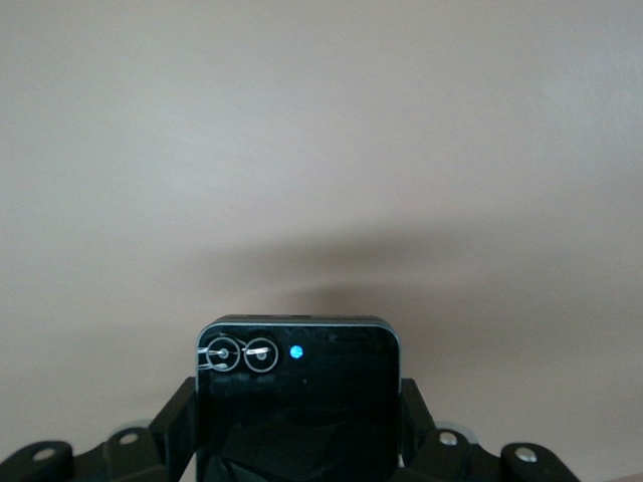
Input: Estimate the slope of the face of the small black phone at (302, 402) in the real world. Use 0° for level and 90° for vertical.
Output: 12 degrees
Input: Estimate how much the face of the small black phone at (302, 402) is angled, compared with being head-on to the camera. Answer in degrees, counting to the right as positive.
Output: -3
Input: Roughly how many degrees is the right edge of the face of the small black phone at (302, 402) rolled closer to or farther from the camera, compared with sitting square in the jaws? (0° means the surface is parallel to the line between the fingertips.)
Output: farther from the camera by 1 degree
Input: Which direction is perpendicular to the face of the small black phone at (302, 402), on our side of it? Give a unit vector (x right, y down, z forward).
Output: [0.00, -0.07, -1.00]
